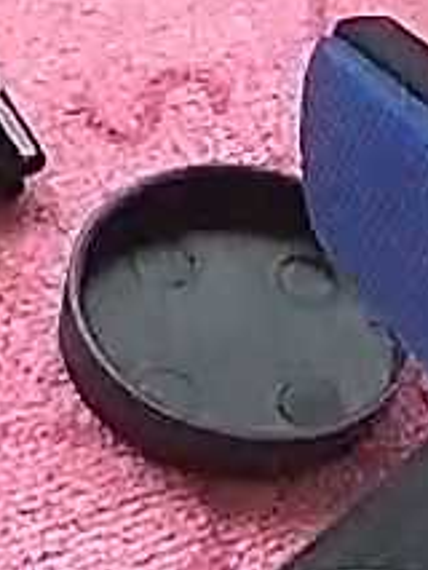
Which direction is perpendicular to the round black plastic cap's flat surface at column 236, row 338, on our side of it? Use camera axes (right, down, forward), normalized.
(0.15, -0.67, -0.73)
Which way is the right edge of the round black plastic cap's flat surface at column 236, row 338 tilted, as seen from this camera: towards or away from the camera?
Away.
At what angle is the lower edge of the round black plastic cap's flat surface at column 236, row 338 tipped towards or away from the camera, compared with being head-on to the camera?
Towards by 41 degrees.
